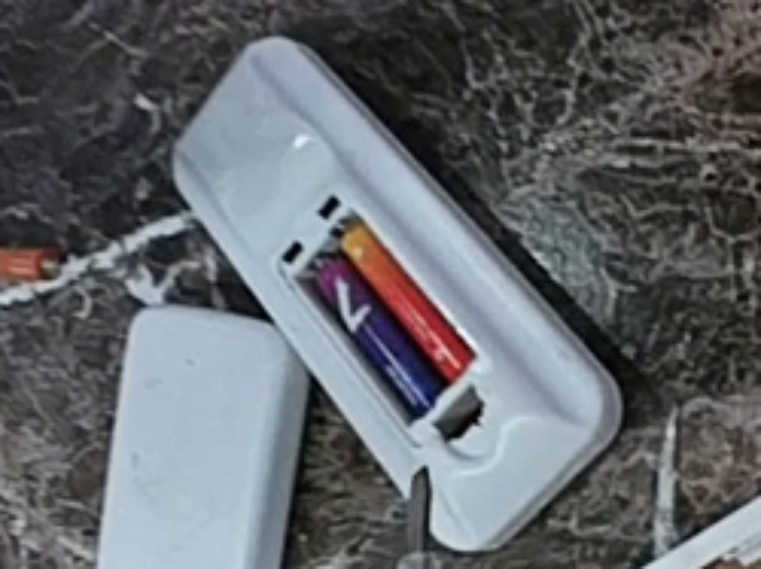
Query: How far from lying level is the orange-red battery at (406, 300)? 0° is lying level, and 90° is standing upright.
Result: 0°
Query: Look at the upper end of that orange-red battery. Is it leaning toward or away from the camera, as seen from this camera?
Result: away
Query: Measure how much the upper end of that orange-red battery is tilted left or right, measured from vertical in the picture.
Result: left by 39°
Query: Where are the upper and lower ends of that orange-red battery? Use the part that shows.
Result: (347, 229) and (464, 371)
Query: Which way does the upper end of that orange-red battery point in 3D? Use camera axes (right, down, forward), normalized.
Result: [-0.56, -0.68, 0.48]
